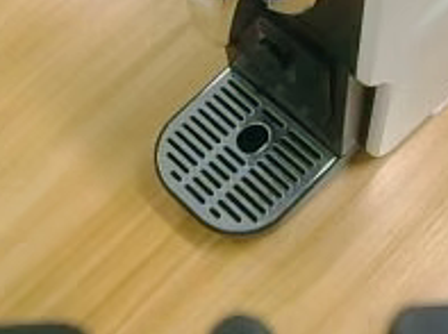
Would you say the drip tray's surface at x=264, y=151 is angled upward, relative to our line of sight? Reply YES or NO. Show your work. Normal (right, down, forward): [-0.12, -0.37, -0.92]
Result: YES
